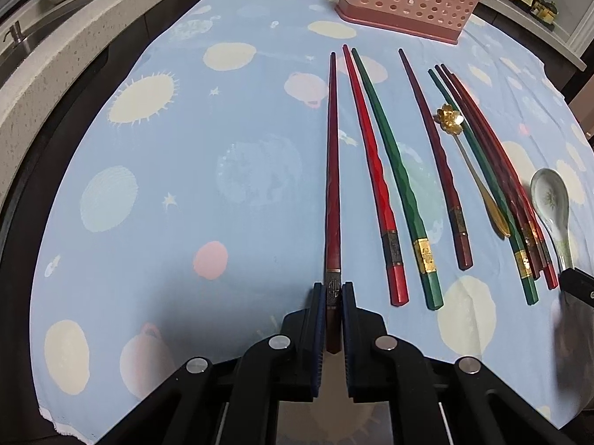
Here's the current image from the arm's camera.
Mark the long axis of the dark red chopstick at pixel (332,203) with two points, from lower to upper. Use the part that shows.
(331,353) and (333,53)

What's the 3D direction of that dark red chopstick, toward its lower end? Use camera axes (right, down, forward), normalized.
x=-0.06, y=0.90, z=-0.43

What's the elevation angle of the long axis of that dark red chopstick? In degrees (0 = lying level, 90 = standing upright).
0 degrees

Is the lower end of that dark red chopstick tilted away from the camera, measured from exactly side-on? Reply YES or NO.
NO

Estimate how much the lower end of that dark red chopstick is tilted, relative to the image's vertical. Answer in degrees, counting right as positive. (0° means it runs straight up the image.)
0

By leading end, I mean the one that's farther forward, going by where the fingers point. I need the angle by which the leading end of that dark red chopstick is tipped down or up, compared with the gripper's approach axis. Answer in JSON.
{"direction": "up", "degrees": 49}

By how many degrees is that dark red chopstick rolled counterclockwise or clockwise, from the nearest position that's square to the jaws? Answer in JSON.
{"direction": "none", "degrees": 0}

